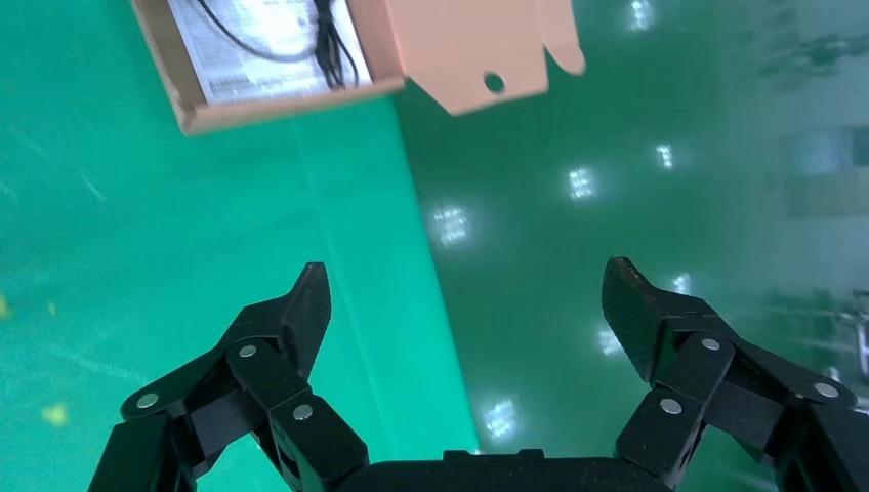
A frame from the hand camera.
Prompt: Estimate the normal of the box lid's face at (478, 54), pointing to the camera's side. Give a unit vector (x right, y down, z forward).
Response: [0.51, 0.04, -0.86]

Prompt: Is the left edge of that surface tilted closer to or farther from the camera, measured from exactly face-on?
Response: closer to the camera

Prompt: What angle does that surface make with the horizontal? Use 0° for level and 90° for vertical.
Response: 7 degrees

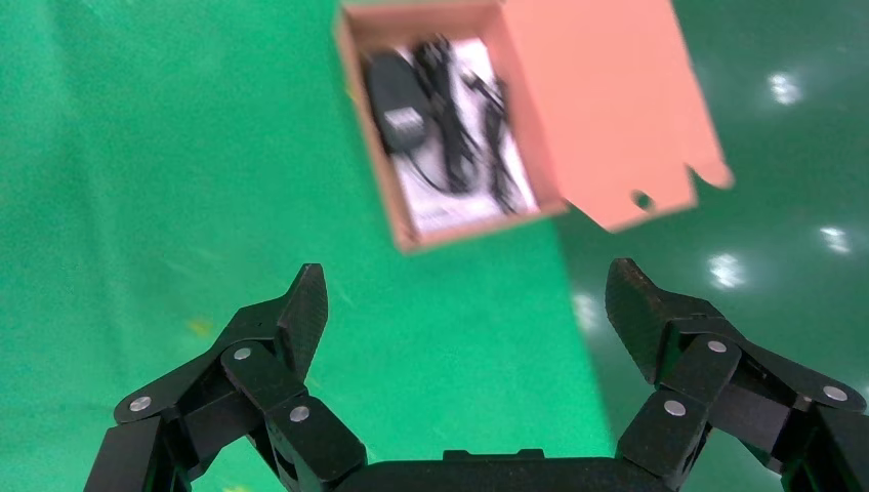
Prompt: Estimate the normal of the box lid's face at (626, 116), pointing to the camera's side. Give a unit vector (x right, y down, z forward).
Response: [0.23, -0.12, -0.97]

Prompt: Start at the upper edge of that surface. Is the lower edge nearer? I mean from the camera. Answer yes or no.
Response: yes

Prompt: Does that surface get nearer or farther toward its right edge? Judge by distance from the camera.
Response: farther

